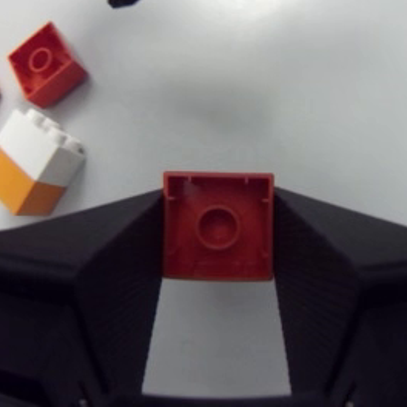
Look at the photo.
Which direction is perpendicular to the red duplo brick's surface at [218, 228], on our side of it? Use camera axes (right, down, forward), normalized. x=-0.12, y=0.04, z=-0.99
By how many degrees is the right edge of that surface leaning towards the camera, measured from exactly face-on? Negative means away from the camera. 5
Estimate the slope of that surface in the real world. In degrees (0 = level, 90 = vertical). 4°
